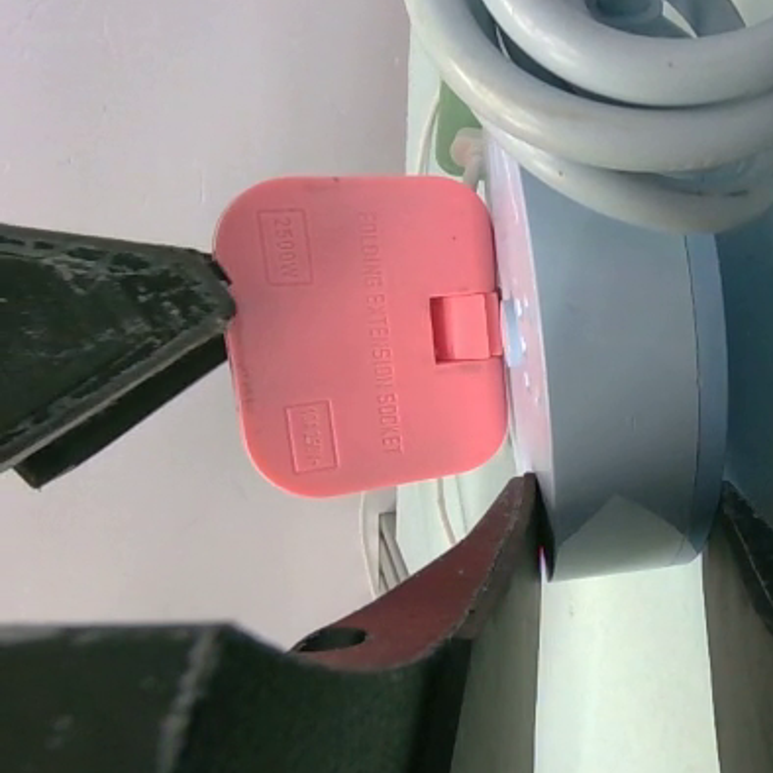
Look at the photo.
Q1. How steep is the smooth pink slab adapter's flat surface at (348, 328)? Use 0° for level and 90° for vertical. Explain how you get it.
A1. Normal (right, down, forward): (0.03, 0.03, -1.00)
Up: (-0.98, 0.03, -0.17)
Result: 82°

